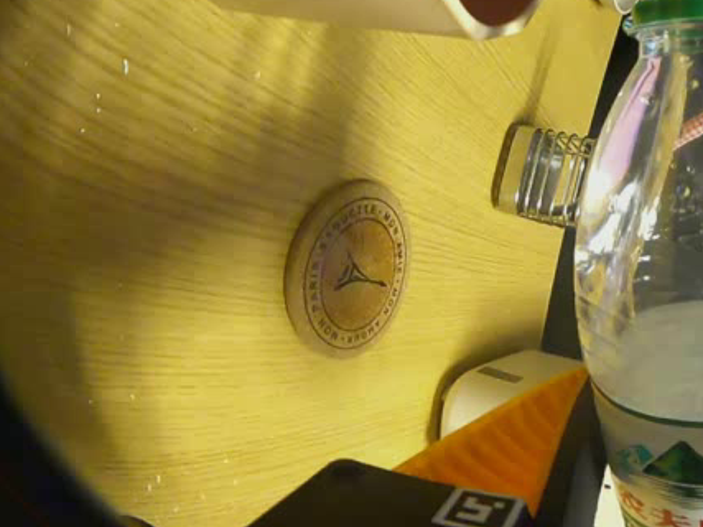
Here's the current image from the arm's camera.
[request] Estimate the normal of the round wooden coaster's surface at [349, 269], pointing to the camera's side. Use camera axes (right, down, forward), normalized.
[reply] x=0.76, y=0.16, z=-0.63
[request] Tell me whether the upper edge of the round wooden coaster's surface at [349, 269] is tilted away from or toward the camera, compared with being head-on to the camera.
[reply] toward
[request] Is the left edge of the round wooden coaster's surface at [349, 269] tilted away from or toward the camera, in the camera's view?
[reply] toward
